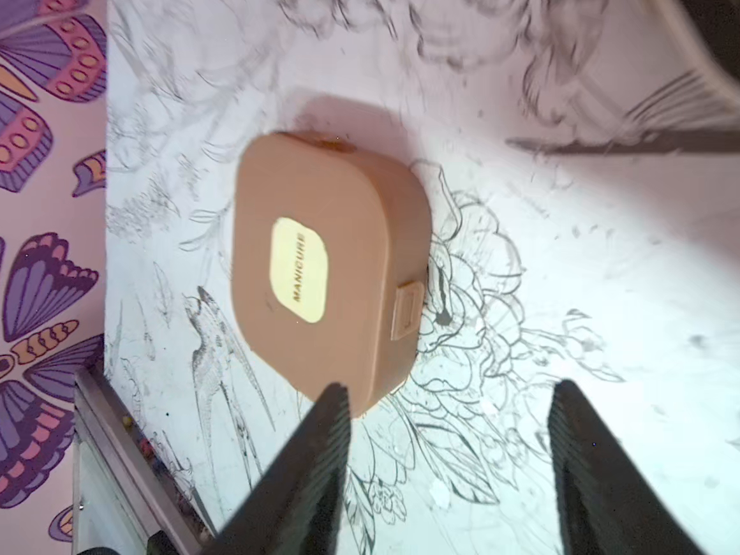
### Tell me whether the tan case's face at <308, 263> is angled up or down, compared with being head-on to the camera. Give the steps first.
Normal (right, down, forward): [-0.70, 0.26, -0.67]
Result: Down.

